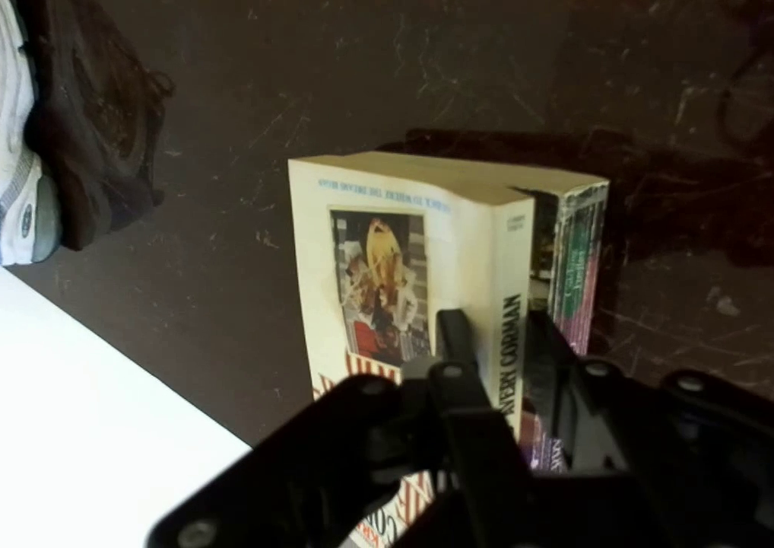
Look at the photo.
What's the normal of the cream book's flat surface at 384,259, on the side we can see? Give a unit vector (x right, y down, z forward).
(-0.70, 0.27, -0.66)
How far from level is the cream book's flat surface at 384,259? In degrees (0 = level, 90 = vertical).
9 degrees
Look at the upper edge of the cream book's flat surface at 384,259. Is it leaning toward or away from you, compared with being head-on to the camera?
toward
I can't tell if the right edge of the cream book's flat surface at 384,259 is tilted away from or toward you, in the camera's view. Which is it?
toward
